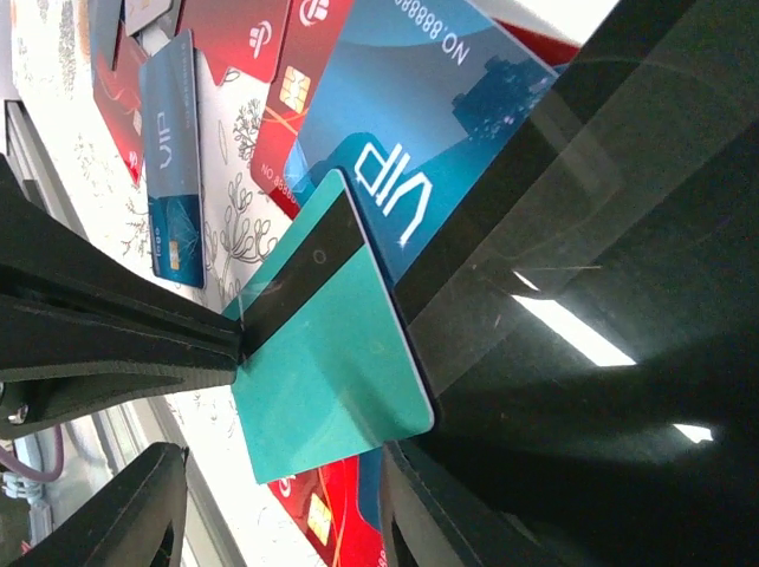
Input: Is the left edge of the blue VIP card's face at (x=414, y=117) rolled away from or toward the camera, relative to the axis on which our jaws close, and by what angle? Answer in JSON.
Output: {"direction": "away", "degrees": 57}
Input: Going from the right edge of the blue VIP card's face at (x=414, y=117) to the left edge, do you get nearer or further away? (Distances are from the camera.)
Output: further away
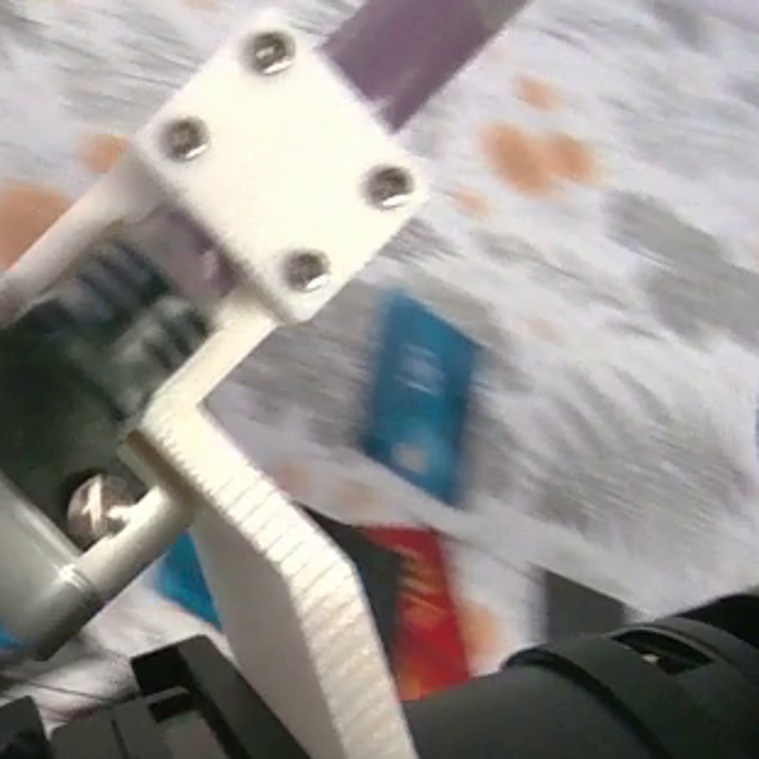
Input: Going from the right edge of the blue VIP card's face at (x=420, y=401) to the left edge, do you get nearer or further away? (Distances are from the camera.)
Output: nearer
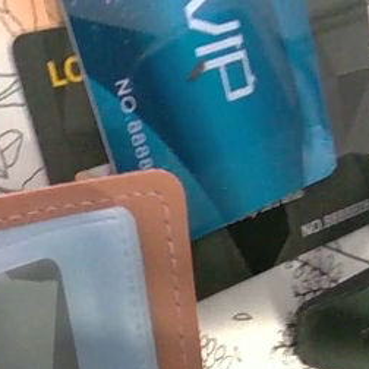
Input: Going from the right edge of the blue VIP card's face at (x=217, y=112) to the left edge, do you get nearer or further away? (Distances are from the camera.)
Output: nearer
